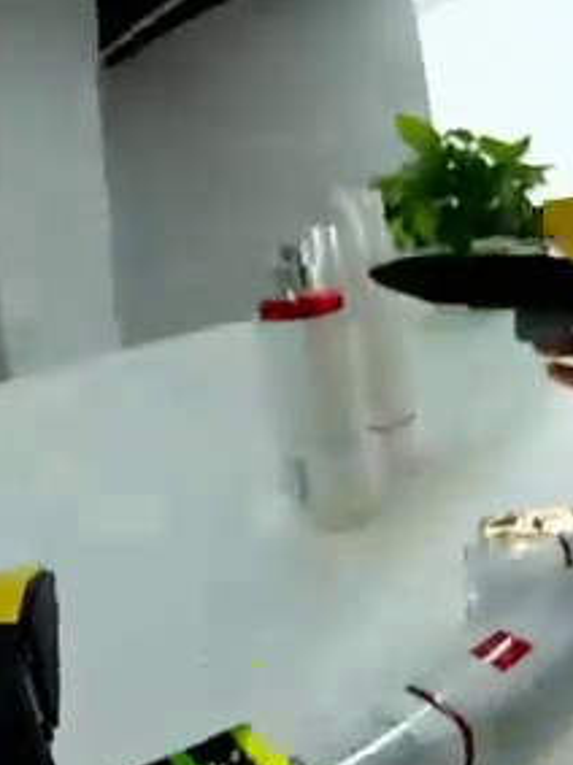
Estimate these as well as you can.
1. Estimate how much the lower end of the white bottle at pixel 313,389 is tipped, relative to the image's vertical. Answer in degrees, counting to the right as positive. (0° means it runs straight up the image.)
9
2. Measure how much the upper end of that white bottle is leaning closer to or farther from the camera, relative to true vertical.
farther by 2°
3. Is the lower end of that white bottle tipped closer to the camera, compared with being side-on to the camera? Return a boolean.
false
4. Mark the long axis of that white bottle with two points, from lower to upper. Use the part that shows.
336,529 and 292,248
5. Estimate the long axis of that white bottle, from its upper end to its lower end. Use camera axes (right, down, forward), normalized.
(0.16, 0.97, 0.18)
